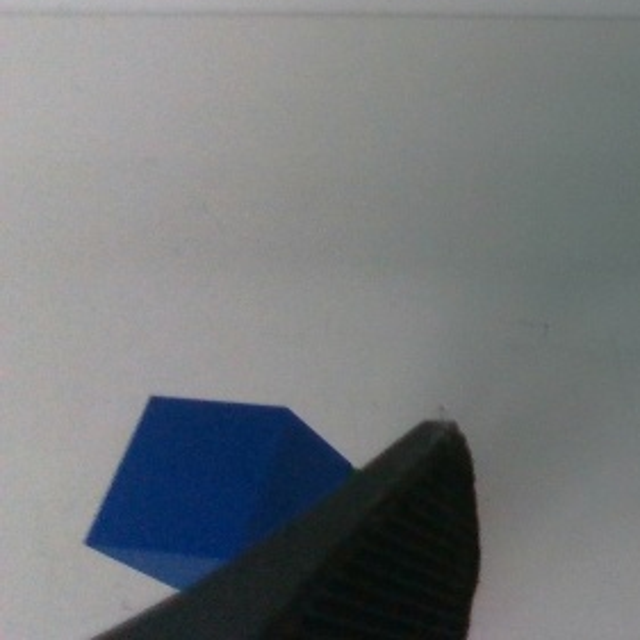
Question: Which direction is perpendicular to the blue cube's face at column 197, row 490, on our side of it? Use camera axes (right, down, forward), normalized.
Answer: (-0.40, -0.45, -0.80)

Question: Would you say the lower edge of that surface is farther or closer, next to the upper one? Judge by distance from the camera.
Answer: Closer.

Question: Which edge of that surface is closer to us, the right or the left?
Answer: Right.

